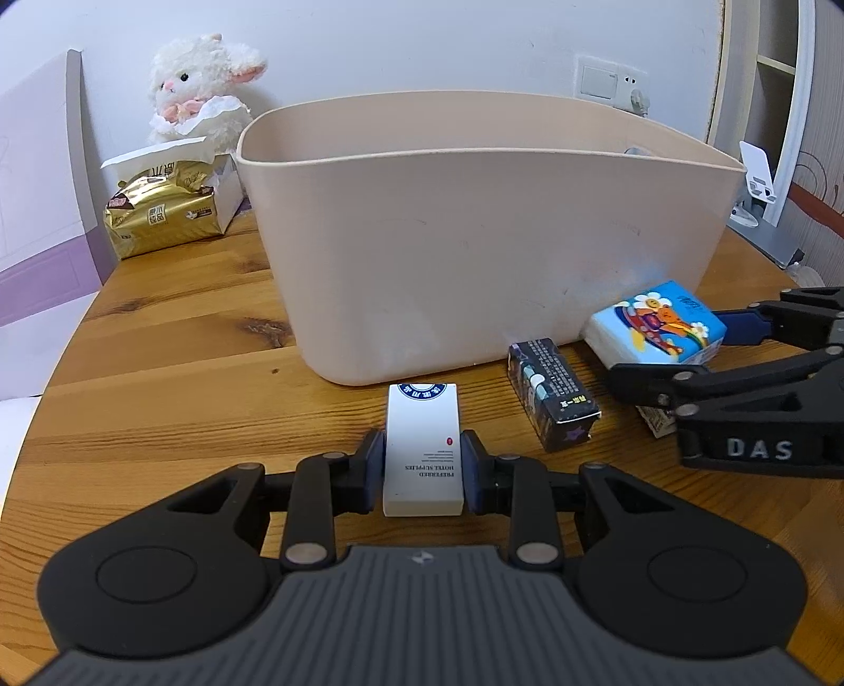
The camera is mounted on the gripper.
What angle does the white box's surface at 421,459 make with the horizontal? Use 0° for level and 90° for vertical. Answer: 1°.
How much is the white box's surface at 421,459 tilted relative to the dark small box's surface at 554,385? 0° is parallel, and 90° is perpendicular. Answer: 1°.
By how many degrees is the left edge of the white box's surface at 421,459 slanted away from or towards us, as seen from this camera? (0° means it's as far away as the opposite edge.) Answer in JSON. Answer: {"direction": "none", "degrees": 0}
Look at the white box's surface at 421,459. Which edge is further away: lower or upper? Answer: The upper edge.
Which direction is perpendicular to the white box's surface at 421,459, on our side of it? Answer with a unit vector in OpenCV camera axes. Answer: x=0.00, y=-0.75, z=-0.66
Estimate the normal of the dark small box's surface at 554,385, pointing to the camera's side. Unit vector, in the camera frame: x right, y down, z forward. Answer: x=-0.02, y=-0.74, z=-0.67
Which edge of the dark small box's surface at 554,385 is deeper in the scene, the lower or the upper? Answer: The upper edge.
